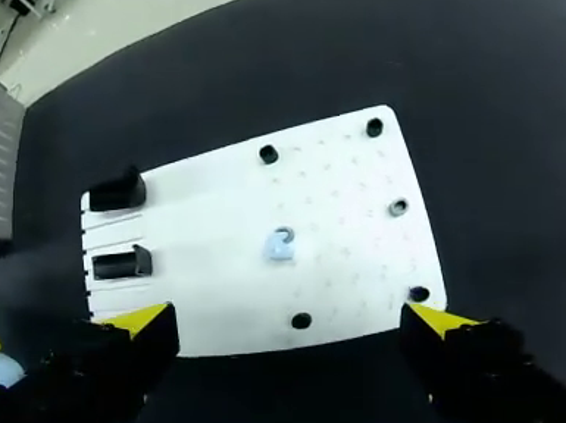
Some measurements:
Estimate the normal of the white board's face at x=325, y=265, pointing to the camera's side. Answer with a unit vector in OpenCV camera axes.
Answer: x=-0.21, y=-0.19, z=-0.96
